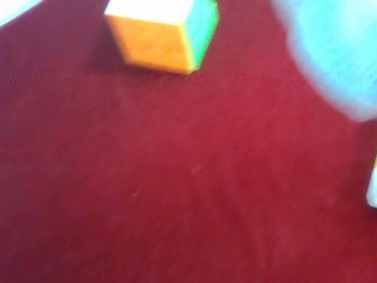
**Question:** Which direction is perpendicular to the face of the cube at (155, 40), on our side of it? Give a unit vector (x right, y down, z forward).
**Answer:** x=-0.30, y=0.78, z=-0.55

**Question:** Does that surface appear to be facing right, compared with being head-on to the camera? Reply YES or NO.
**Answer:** NO

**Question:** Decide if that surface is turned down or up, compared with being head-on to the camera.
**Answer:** Down.

